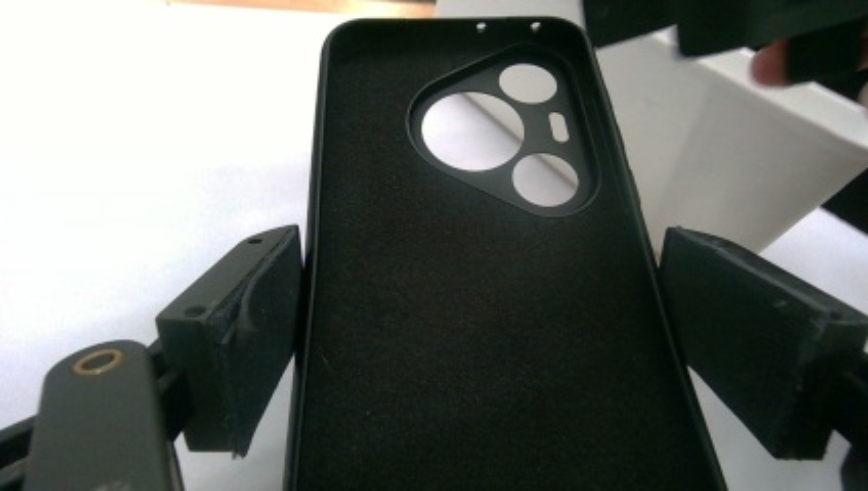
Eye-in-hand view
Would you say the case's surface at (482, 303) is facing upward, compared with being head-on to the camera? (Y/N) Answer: Y
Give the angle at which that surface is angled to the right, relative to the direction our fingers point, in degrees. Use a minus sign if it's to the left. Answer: 1
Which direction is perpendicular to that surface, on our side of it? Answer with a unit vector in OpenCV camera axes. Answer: (0.02, -0.37, -0.93)
